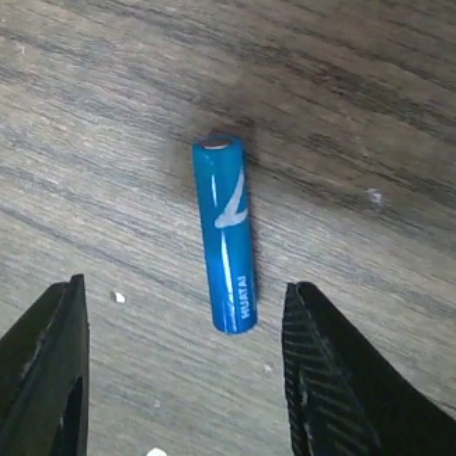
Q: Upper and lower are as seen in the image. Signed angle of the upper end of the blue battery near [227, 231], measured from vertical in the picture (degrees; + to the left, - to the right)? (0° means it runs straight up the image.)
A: 6
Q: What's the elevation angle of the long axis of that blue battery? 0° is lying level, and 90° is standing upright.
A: 1°
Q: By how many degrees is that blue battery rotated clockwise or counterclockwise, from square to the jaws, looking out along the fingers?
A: CCW by 6°
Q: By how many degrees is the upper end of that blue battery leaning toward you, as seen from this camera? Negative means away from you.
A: 26
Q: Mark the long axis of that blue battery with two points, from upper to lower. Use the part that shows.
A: [217, 135] and [237, 333]
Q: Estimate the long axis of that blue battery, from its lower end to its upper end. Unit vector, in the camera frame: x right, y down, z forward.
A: (-0.09, -0.90, -0.43)
